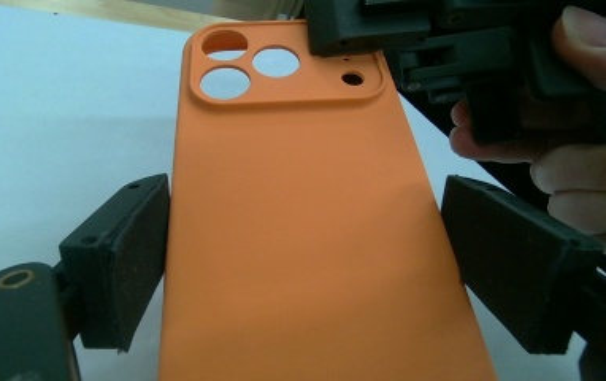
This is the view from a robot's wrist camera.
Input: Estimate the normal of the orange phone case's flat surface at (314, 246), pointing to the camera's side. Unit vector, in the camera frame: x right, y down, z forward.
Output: (0.10, -0.47, -0.88)
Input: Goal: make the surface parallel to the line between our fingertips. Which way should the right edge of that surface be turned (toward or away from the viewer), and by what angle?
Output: Turn it 1° toward the viewer.
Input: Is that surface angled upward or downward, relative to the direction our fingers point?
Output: Upward.
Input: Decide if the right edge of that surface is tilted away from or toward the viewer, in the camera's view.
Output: Away from the viewer.
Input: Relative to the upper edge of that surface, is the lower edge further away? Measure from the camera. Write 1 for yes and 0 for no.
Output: 0
